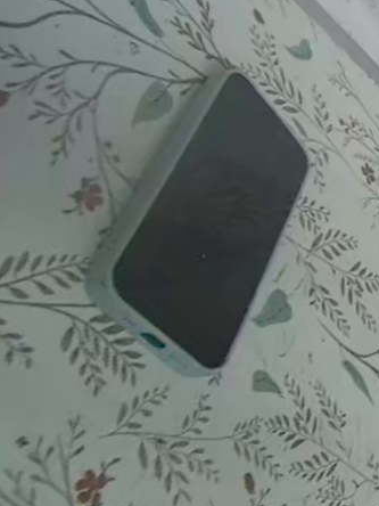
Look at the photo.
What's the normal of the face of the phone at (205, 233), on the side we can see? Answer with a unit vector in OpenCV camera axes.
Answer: (0.77, -0.19, -0.61)
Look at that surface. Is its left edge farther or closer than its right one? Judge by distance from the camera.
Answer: Closer.
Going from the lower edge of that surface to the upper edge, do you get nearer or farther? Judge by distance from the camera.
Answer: Farther.
